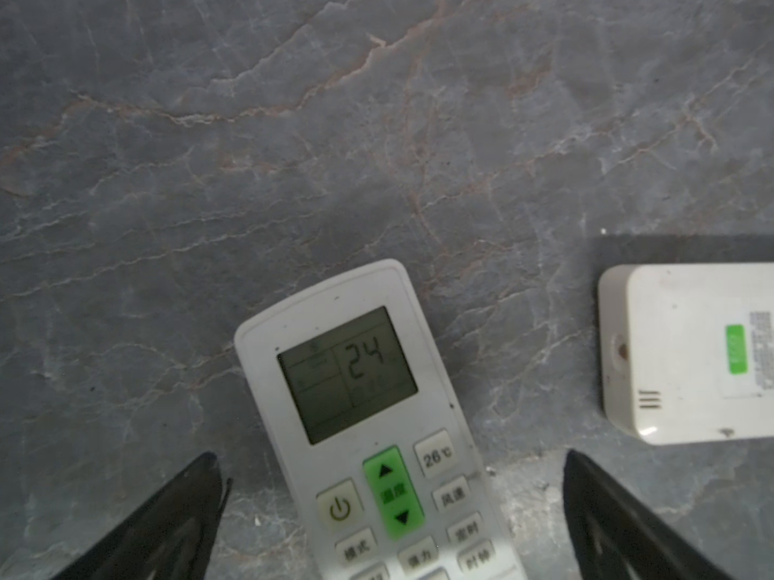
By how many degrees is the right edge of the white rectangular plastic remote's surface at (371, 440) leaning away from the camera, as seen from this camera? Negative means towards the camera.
3
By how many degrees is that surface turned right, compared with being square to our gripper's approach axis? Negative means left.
6
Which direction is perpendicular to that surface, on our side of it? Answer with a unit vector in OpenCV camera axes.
(0.08, -0.01, -1.00)
